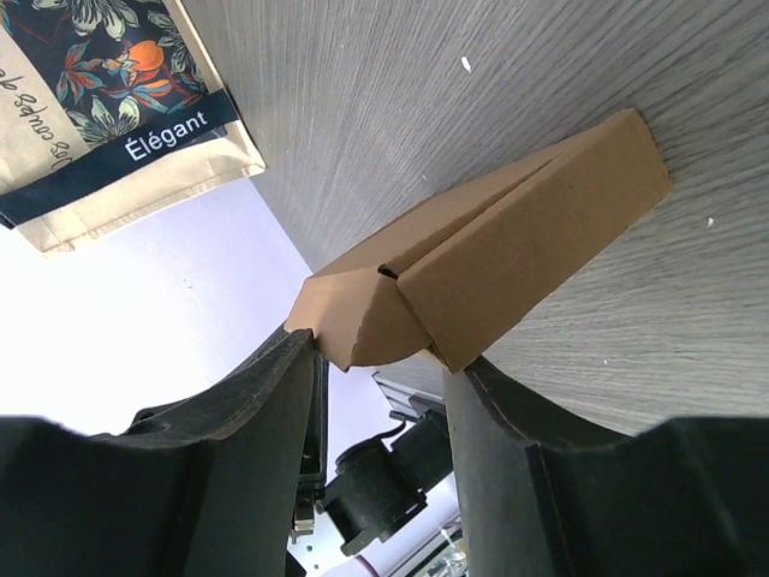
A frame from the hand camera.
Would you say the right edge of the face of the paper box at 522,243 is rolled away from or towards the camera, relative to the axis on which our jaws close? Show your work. Normal (right, down, forward): (0.23, 0.05, -0.97)
Line between the fingertips: (1.00, 0.01, 0.00)
Result: Away from the camera
